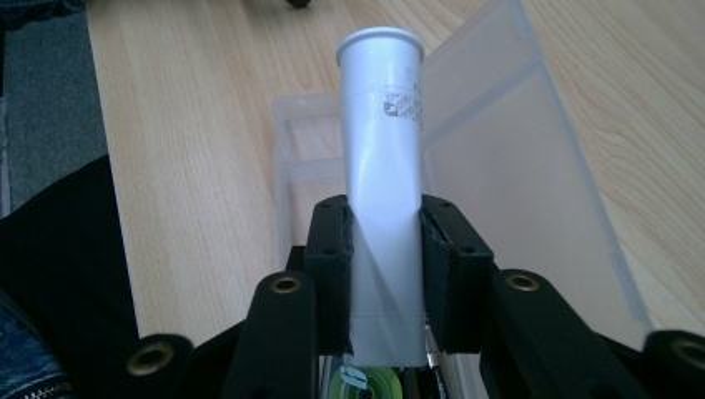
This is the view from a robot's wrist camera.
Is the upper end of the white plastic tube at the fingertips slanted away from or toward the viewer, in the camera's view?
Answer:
Away from the viewer.
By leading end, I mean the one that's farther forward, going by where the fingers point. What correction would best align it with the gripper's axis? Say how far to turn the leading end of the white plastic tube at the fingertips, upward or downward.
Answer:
Turn it downward by 65°.
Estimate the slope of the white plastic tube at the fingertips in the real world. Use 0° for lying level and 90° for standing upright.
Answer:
14°.
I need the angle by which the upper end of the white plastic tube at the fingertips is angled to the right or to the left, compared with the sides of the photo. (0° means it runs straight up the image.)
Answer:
To the left by 2°.
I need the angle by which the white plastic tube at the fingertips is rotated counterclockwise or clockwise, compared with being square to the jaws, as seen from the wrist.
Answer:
Counterclockwise by 1°.
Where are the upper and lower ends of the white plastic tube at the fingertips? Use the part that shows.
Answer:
x=378, y=26 and x=388, y=366
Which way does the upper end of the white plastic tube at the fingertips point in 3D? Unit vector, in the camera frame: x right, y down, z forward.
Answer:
[-0.02, -0.99, 0.13]
